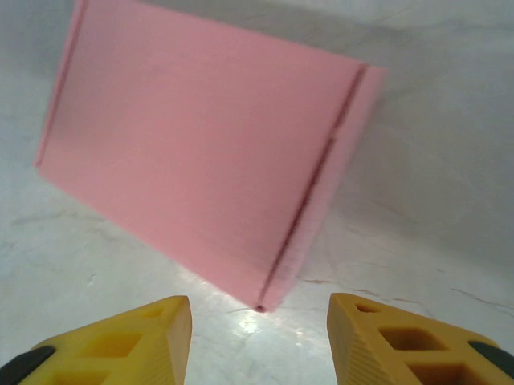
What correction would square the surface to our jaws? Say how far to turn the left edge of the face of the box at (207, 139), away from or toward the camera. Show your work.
Normal (right, down, forward): [-0.36, 0.02, -0.93]
Line between the fingertips: [1.00, -0.01, 0.00]
Result: Turn it toward the camera by 21°.

